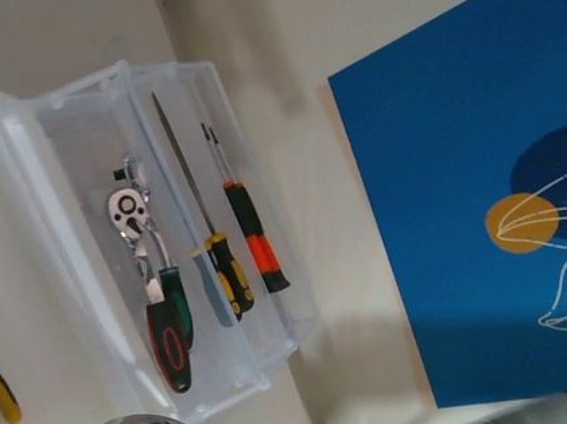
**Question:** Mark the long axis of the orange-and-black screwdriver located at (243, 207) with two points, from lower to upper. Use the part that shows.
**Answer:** (280, 290) and (204, 122)

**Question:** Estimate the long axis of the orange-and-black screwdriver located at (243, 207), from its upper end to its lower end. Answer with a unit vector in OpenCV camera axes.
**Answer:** [0.41, 0.91, 0.02]

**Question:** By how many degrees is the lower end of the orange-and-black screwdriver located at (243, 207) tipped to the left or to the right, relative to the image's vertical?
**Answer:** 24 degrees to the right

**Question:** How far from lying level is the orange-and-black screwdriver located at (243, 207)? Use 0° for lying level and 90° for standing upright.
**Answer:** 2 degrees

